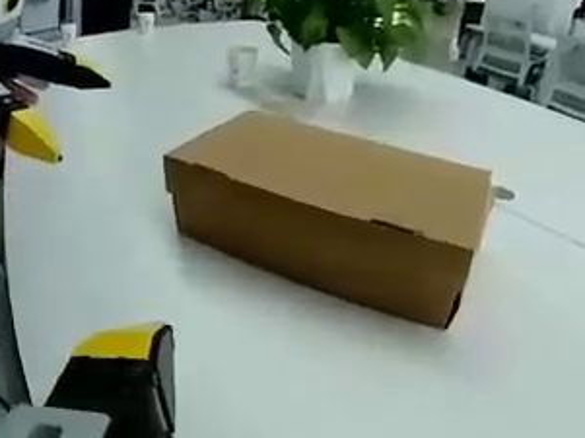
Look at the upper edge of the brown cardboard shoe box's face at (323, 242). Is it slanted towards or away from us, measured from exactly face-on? Towards us
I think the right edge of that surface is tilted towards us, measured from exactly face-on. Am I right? Yep
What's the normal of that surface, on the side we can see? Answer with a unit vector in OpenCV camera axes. x=-0.49, y=0.50, z=-0.72
